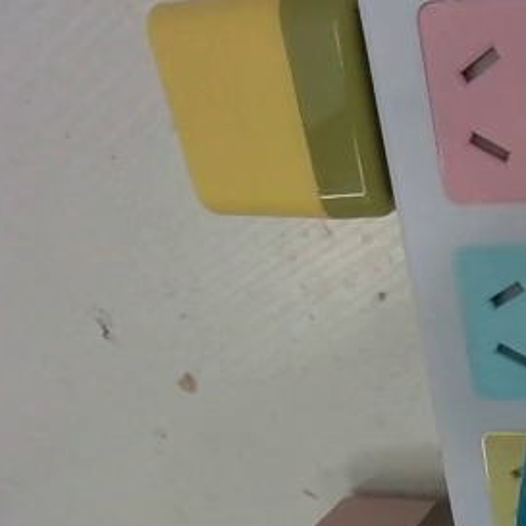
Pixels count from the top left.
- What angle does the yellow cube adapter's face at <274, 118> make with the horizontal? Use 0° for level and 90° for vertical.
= 6 degrees
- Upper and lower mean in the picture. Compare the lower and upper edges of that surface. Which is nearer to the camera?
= The upper edge
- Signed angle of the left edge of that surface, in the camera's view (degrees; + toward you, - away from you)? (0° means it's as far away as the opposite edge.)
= -36
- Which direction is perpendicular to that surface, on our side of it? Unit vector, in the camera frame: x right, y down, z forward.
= [-0.59, 0.31, -0.74]
